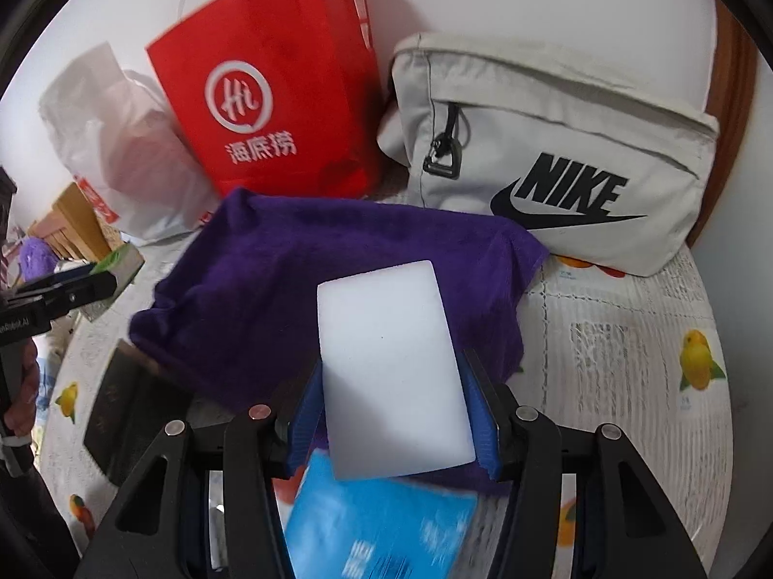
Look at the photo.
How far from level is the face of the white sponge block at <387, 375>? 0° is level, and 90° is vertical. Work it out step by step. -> Normal (right, down, forward): x=-0.19, y=-0.41, z=-0.89
Up: x=-0.13, y=-0.57, z=-0.81
Result: 11°.
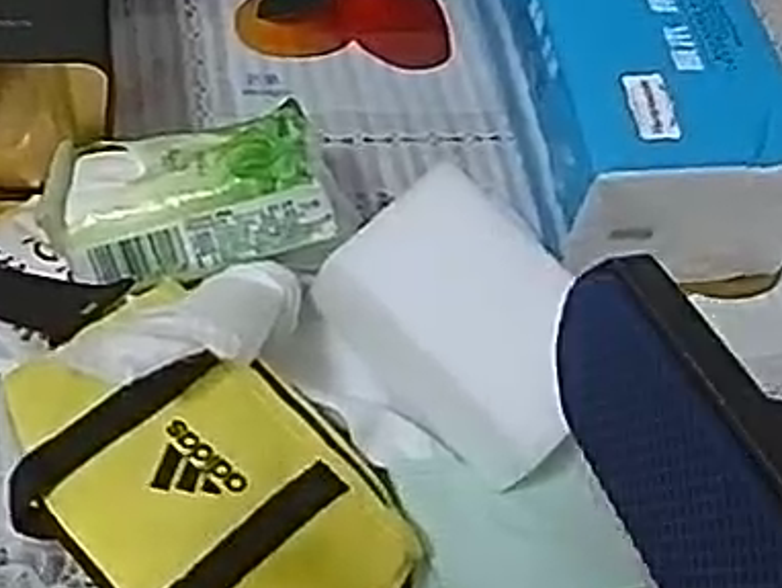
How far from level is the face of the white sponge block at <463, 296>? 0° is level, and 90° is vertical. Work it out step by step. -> Normal (right, down, forward): x=0.23, y=-0.36, z=-0.91
Up: x=0.21, y=-0.58, z=-0.78
Result: 15°.
